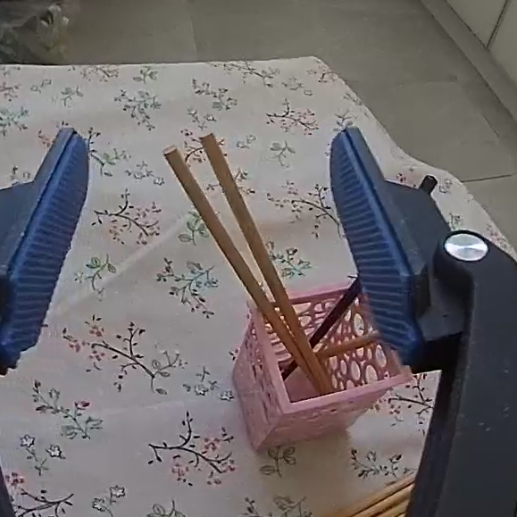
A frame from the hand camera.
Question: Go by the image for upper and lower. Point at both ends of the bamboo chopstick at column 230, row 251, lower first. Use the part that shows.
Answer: column 294, row 351 and column 169, row 148

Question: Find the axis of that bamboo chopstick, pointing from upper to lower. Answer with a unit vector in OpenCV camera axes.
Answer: [0.43, 0.75, 0.51]

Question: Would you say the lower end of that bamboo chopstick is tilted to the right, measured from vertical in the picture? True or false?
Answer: true

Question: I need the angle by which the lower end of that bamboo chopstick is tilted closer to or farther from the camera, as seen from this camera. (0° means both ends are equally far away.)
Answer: 30° farther from the camera

